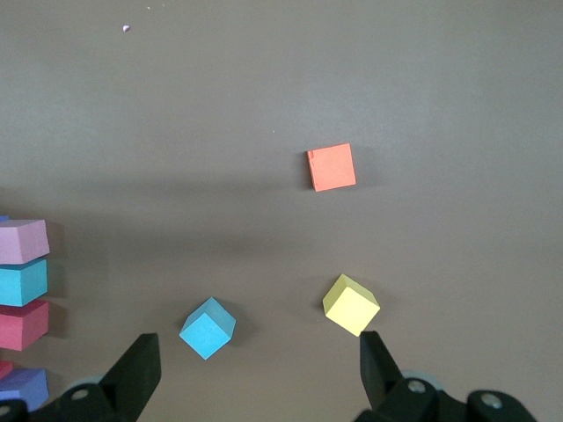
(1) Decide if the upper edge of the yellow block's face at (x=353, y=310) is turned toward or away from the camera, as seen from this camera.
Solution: Toward.
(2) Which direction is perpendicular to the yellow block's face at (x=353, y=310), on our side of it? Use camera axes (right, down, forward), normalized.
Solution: x=-0.07, y=0.16, z=-0.98
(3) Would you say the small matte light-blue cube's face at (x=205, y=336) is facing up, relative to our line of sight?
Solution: No.
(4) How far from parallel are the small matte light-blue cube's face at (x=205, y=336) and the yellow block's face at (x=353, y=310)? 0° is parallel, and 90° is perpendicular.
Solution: 3°.
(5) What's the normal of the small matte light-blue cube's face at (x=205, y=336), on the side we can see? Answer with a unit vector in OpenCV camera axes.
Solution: x=-0.02, y=0.18, z=-0.98
